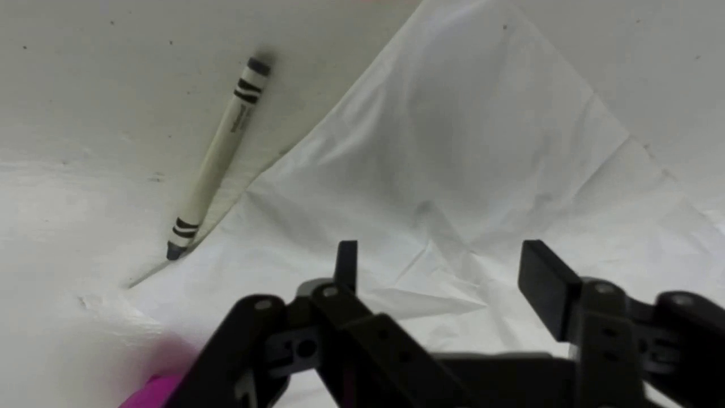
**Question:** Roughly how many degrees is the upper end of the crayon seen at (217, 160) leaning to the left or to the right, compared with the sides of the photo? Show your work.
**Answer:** Ends: upper (260, 61); lower (172, 260)
Result: 24 degrees right

